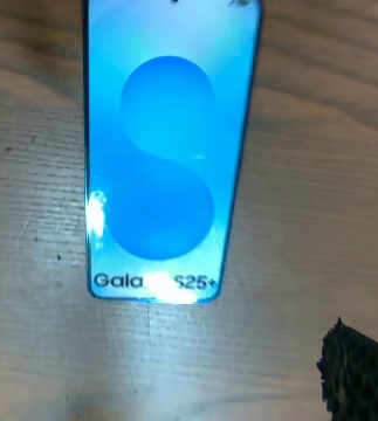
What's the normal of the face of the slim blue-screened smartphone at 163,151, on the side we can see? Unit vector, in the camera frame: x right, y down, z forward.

x=0.15, y=0.40, z=-0.90

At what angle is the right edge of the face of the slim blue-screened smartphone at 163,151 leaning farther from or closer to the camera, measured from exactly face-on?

Farther by 5 degrees

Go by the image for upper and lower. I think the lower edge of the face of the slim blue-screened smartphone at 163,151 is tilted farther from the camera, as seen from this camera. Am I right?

Yes

